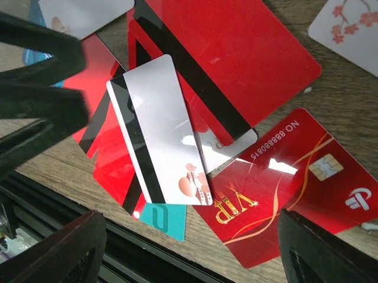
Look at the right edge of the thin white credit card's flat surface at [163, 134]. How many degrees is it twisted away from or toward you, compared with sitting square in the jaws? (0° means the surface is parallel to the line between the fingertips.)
toward me by 31°
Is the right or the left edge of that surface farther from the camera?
the left edge
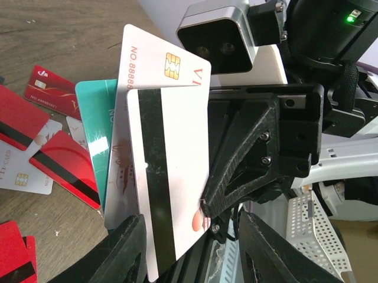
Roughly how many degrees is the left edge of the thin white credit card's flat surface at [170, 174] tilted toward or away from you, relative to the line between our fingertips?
toward me by 53°
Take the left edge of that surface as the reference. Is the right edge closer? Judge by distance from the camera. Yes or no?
no
